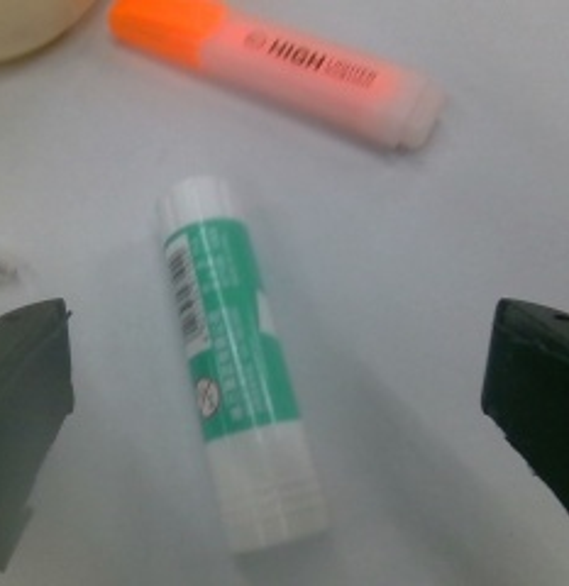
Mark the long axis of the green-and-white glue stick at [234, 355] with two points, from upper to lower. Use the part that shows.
[197, 177] and [273, 546]
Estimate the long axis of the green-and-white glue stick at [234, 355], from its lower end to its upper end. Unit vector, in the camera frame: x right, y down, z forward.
[-0.23, -0.92, 0.33]
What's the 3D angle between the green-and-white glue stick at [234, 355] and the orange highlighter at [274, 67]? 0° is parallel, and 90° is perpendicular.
51 degrees
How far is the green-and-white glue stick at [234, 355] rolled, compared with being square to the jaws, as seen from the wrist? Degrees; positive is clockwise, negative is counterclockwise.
-15
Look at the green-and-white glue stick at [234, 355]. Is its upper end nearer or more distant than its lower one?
More distant
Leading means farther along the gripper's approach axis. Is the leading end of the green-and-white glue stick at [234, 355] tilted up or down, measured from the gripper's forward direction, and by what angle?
Up by 51 degrees
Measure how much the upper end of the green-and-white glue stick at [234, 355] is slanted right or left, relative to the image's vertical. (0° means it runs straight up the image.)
Left by 12 degrees
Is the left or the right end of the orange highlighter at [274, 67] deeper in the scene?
Left
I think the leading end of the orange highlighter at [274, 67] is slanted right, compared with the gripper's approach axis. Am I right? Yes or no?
No
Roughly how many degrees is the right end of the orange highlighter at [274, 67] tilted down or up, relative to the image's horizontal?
Down by 17 degrees
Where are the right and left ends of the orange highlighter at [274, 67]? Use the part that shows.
[436, 117] and [107, 17]
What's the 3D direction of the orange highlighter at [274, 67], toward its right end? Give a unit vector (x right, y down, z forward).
[0.90, 0.39, -0.18]
